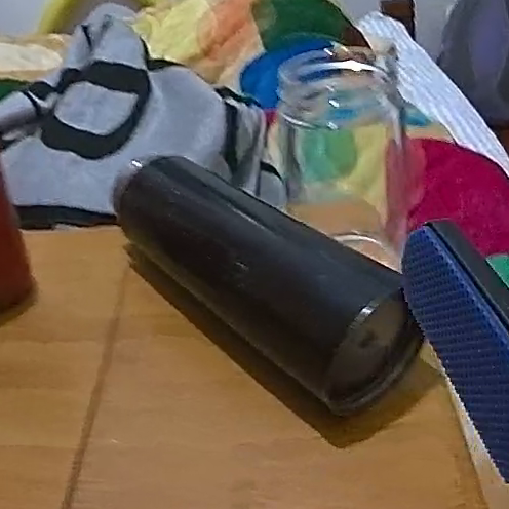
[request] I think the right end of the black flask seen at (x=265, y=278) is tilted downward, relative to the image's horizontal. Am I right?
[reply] Yes.
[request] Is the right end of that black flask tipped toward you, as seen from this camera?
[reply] Yes.
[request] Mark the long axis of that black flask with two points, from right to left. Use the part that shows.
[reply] (x=403, y=378) and (x=129, y=172)
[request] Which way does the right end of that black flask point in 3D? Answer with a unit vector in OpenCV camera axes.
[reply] (0.59, 0.44, -0.67)
